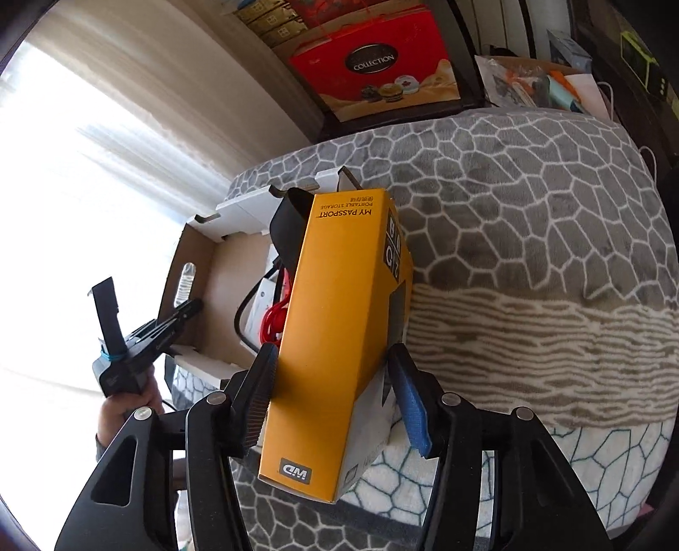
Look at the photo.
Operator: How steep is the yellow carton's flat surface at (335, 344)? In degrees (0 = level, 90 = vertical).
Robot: 7°
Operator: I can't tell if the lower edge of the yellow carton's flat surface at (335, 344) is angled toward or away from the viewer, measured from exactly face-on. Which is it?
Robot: toward
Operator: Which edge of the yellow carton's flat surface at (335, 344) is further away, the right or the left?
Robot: left
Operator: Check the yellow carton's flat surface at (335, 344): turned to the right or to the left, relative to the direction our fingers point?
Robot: left
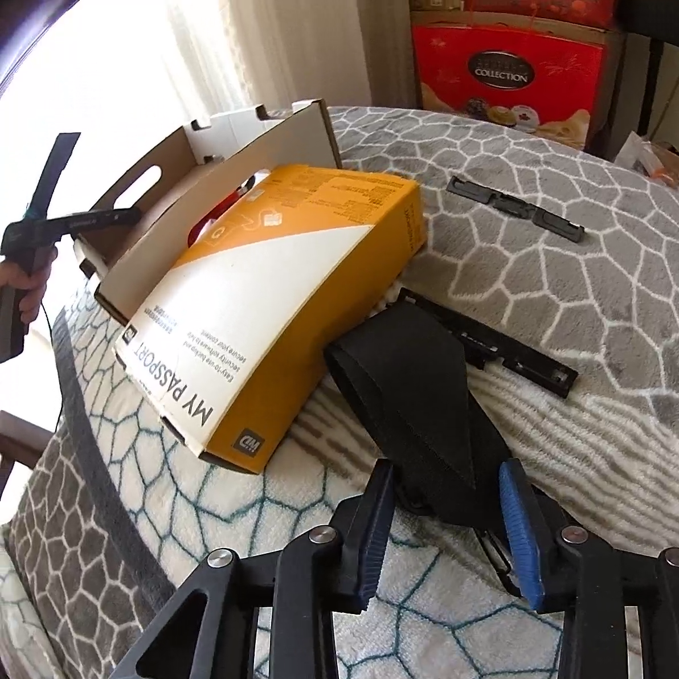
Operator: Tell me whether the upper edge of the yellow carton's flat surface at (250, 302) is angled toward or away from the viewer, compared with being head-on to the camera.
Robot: away
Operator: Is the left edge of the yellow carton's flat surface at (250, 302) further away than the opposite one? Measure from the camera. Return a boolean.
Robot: true
